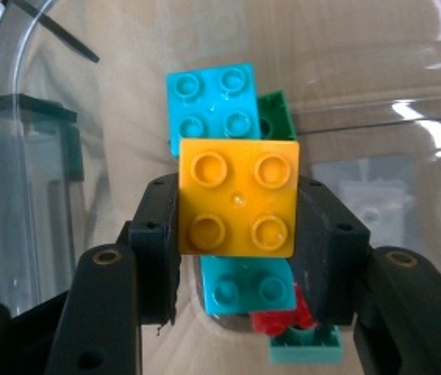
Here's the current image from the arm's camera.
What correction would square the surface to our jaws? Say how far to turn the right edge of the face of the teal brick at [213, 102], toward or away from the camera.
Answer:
Turn it away from the camera by 8 deg.
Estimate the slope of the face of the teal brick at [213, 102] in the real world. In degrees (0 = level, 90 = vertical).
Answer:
5 deg.
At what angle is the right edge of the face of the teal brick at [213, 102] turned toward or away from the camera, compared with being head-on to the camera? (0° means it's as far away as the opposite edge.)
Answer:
Toward the camera by 5 deg.
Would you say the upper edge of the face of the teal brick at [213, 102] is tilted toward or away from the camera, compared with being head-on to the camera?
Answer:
Away from the camera.
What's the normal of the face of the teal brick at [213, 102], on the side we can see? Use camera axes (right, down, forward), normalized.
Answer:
(-0.07, -0.08, -0.99)
